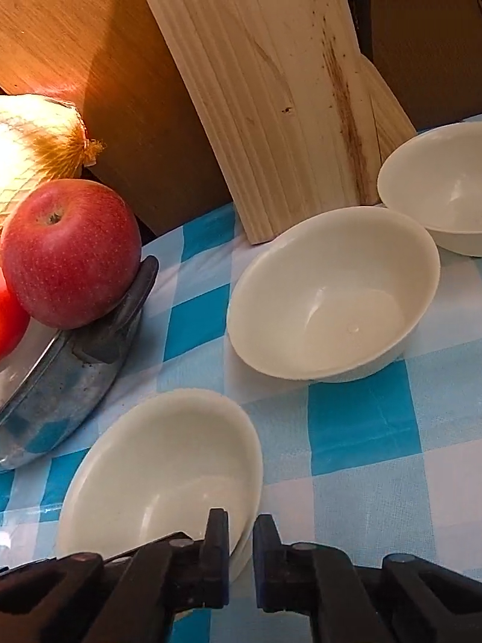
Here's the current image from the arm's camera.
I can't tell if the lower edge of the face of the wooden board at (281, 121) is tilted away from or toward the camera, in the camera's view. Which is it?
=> away
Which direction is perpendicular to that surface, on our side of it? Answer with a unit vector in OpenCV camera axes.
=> (-0.05, 0.73, -0.68)
